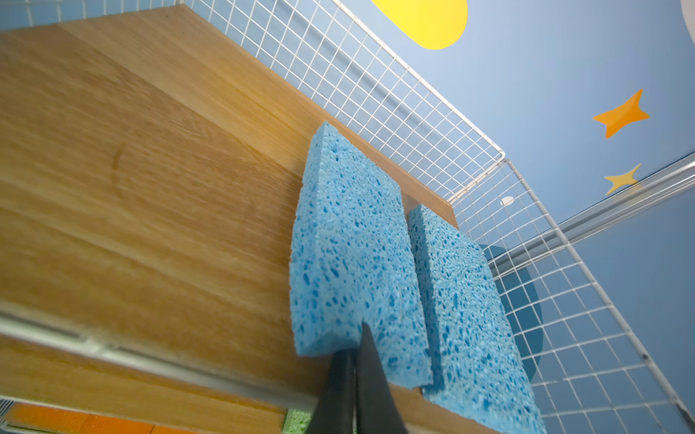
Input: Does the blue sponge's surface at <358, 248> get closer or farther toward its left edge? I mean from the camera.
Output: closer
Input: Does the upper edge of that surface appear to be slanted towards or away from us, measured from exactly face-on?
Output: away
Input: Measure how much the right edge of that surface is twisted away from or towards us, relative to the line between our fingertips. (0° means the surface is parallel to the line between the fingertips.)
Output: away by 42 degrees
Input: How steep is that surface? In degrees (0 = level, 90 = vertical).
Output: 8 degrees
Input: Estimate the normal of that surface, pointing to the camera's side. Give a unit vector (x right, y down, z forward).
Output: (0.67, -0.47, -0.57)
